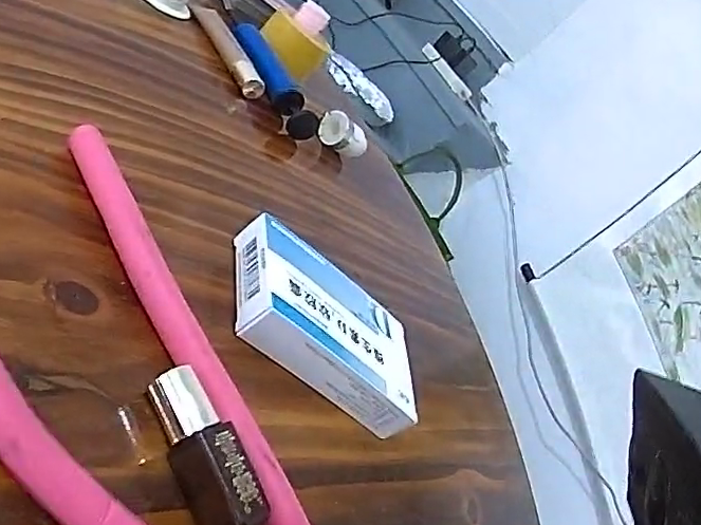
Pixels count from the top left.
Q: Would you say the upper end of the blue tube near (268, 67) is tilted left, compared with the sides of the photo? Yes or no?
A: Yes.
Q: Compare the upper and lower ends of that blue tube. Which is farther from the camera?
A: The upper end.
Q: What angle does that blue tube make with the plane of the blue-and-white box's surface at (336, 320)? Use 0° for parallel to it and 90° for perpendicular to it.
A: 0°.
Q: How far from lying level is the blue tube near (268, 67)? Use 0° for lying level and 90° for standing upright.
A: 1°.
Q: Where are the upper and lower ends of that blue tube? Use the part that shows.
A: (240, 22) and (295, 113)
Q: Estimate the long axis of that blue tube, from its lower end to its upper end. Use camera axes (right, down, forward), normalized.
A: (-0.32, -0.81, 0.50)
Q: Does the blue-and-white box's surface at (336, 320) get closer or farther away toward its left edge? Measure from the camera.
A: Closer.
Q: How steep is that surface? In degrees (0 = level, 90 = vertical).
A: 1°.
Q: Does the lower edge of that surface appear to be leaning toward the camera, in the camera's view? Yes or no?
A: Yes.
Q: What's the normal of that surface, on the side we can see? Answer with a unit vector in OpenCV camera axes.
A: (0.75, -0.54, -0.38)
